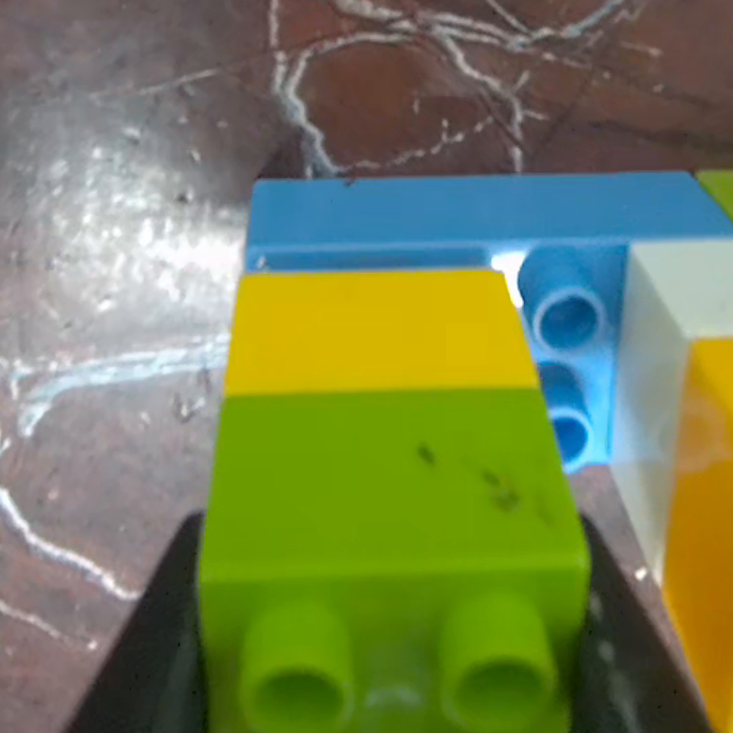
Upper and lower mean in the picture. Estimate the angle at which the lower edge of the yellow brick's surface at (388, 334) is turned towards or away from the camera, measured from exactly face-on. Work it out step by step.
Normal (right, down, forward): (-0.03, -0.76, -0.65)
Result: Towards the camera by 51 deg
